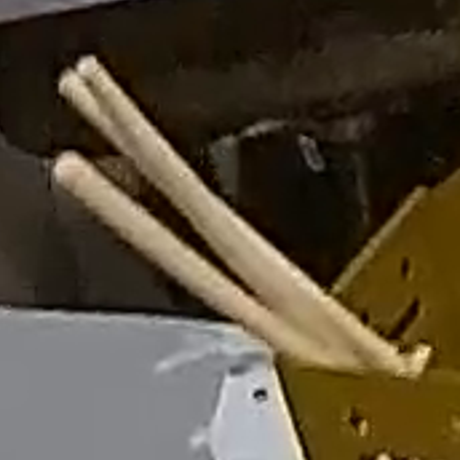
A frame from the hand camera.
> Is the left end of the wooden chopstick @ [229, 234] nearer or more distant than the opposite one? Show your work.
Ends: left [67, 68]; right [400, 392]
Axis, right to left (right, down, forward): x=-0.69, y=-0.65, z=-0.30
Result: Nearer
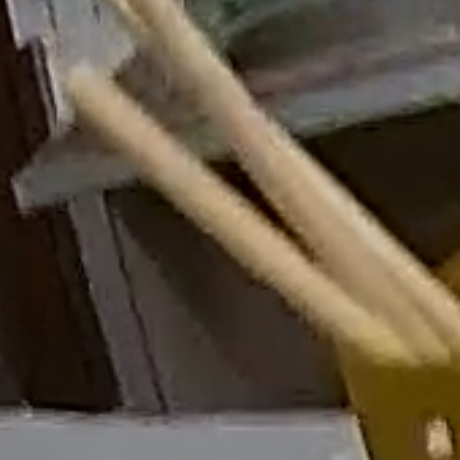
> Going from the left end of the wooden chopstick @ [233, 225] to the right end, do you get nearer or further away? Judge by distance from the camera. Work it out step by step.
Ends: right [408, 374]; left [66, 72]
Axis, left to right (right, down, forward): x=0.77, y=0.61, z=0.19
Result: Further away
